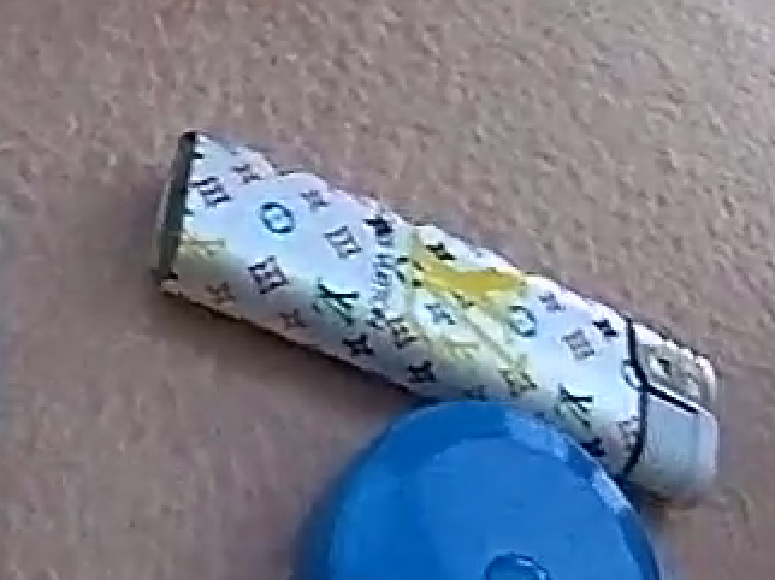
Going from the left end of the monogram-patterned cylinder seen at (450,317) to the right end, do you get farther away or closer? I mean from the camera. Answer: Farther away
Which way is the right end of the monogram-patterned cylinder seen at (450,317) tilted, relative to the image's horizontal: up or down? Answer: Down
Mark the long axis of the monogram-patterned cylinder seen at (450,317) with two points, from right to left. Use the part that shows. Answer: (726,443) and (162,207)
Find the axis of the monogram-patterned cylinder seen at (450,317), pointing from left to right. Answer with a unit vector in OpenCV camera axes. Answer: [0.89, 0.31, 0.32]
